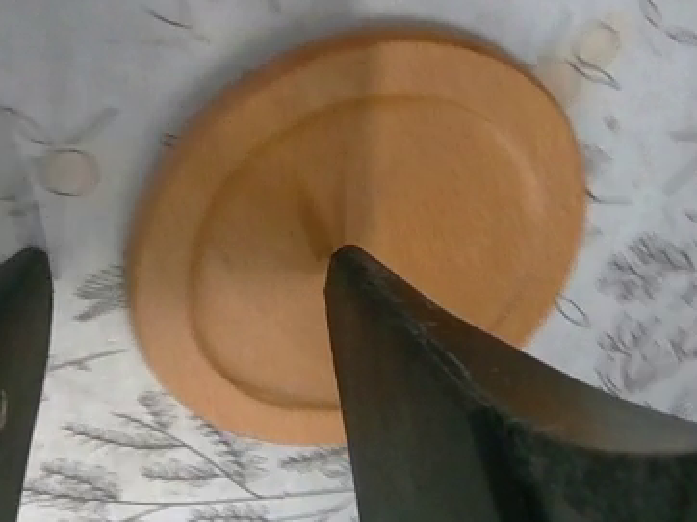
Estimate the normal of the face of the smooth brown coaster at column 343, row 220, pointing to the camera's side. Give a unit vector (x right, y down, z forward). (0.33, 0.53, -0.78)
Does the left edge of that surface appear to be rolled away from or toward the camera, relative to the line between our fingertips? Toward.
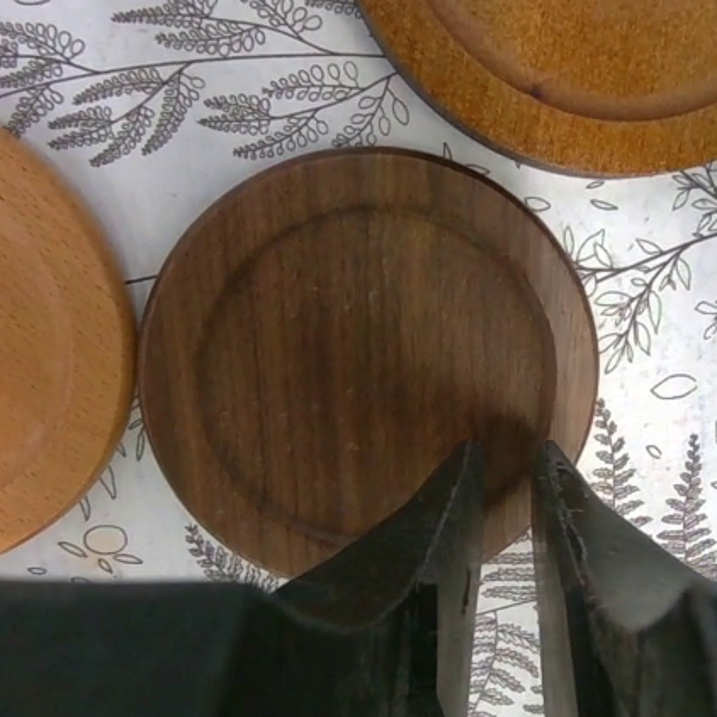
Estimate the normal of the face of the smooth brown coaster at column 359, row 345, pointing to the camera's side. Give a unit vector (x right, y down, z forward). (-0.04, 0.20, -0.98)
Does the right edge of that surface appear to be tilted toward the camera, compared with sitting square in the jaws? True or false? False.
